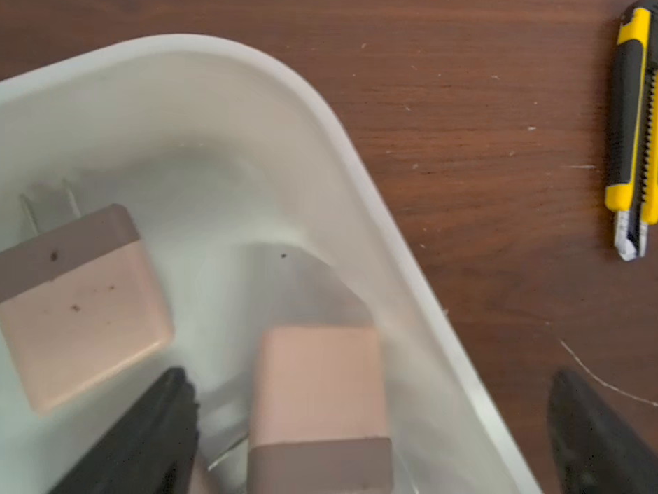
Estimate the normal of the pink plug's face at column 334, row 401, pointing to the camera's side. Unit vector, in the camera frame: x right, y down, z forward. (0.12, -0.18, -0.98)
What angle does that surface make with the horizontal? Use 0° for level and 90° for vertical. 9 degrees
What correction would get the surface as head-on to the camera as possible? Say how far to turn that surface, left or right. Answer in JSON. {"turn": "left", "degrees": 8}
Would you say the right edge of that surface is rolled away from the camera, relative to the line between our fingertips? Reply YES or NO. YES
